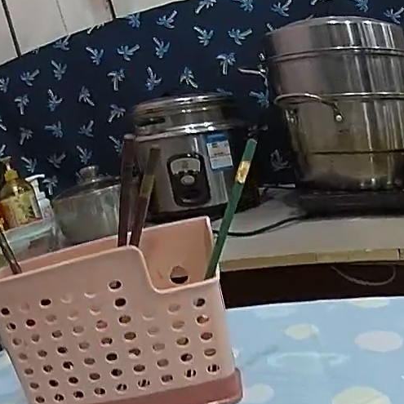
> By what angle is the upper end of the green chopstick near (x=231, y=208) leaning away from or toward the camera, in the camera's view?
away from the camera by 7 degrees
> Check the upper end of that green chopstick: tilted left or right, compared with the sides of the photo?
right
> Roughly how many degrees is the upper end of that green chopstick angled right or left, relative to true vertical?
right by 29 degrees
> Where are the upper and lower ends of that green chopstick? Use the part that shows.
(x=253, y=138) and (x=208, y=279)
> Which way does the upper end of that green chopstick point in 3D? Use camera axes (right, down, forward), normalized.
[0.29, -0.95, 0.12]
